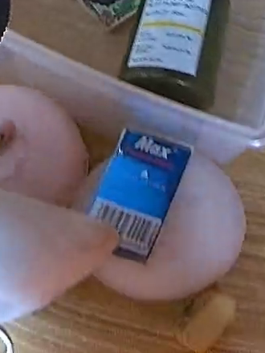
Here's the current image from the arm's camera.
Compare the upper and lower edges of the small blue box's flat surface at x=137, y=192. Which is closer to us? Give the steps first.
Normal (right, down, forward): [0.02, -0.17, -0.99]
Result: the lower edge
